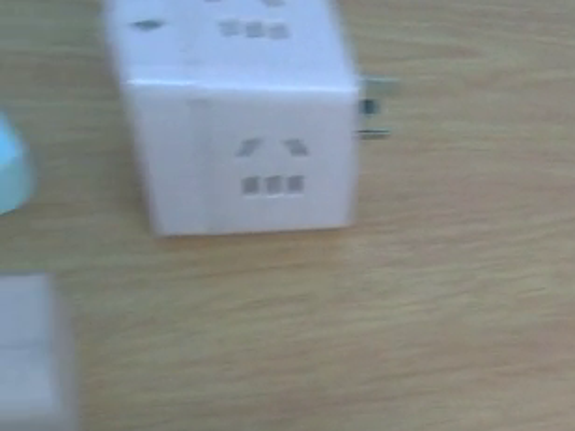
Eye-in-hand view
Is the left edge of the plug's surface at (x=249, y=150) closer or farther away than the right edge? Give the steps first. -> Normal (right, down, forward): x=0.16, y=0.70, z=-0.69
Result: Closer.
